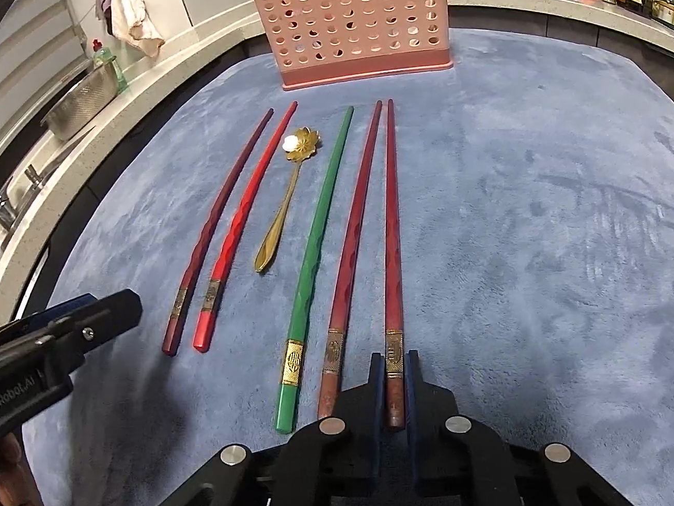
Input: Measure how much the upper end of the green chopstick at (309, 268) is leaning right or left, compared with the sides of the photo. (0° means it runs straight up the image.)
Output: 12° right
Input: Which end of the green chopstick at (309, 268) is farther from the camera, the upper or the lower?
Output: the upper end
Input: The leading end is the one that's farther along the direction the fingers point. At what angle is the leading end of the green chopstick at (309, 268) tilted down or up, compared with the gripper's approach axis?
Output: 44° up
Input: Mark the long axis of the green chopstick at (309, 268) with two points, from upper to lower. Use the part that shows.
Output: (351, 106) and (284, 433)
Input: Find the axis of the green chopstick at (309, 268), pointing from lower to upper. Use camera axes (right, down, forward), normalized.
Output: x=0.13, y=-0.80, z=0.59
